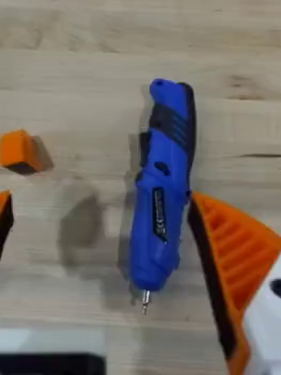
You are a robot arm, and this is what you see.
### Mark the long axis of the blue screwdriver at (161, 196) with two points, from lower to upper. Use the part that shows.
(143, 313) and (179, 80)

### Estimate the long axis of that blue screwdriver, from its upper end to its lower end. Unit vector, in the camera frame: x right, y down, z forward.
x=-0.15, y=0.98, z=-0.10

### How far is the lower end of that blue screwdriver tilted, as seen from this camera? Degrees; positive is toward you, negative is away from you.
5

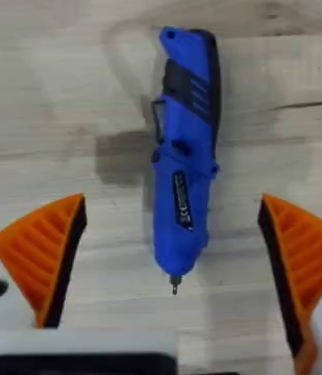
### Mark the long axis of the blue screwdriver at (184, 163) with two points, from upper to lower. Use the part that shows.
(191, 27) and (176, 294)

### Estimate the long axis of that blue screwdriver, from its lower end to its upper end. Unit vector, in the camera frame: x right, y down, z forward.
x=0.04, y=-0.97, z=-0.25

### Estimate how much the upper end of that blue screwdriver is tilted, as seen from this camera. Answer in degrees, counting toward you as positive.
12

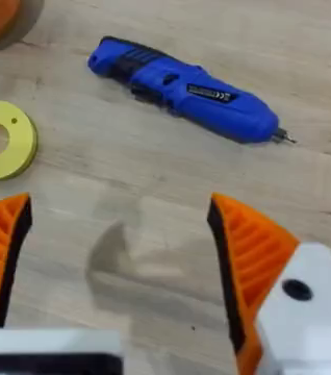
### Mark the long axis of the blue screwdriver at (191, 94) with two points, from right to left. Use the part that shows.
(293, 144) and (94, 47)

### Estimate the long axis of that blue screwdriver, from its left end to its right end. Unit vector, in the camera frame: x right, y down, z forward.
x=0.88, y=0.48, z=-0.03

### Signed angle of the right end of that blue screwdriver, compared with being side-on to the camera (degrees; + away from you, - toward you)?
-5

